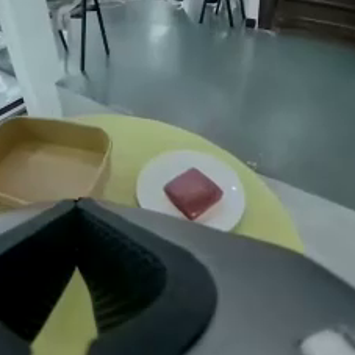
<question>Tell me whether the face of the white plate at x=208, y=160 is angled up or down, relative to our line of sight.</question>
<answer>up</answer>
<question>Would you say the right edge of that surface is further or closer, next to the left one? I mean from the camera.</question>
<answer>further</answer>
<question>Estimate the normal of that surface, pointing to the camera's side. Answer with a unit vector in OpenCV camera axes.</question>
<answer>[0.12, -0.61, -0.79]</answer>
